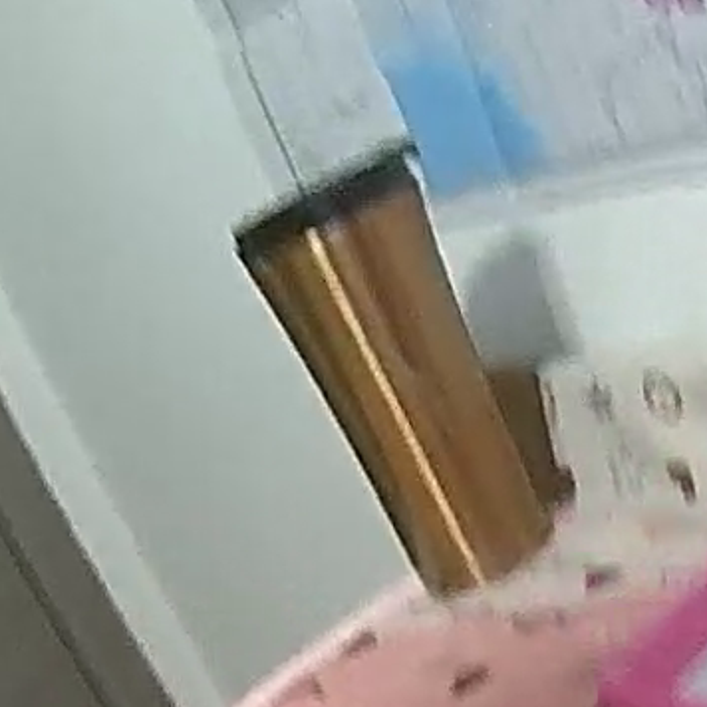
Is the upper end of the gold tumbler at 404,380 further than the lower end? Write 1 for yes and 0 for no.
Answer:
0
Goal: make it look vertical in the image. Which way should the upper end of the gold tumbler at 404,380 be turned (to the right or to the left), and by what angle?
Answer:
turn it 25 degrees right
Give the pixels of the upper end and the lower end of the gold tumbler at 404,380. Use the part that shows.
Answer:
314,184 and 499,576
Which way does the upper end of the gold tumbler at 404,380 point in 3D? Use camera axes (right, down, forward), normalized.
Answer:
[-0.44, -0.87, -0.21]
